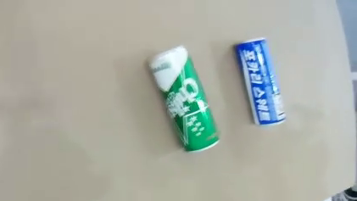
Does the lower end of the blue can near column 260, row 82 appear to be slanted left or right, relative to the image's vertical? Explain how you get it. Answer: Ends: lower column 271, row 124; upper column 247, row 40
Result: right
